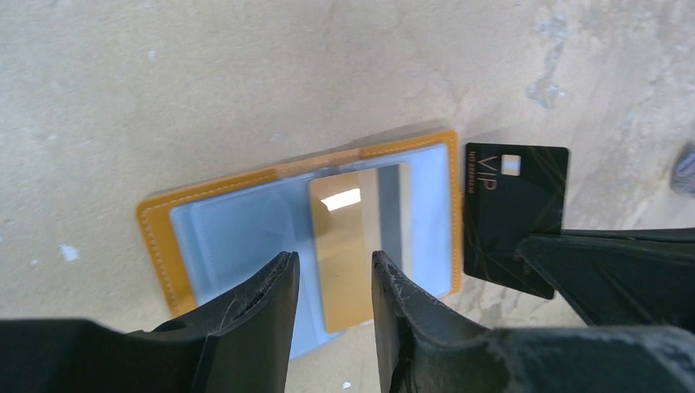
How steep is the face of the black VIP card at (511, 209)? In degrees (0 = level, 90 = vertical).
71 degrees
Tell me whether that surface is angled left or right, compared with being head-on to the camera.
left
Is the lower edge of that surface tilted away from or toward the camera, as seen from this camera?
away from the camera
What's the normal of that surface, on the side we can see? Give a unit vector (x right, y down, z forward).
[-0.70, 0.27, -0.66]
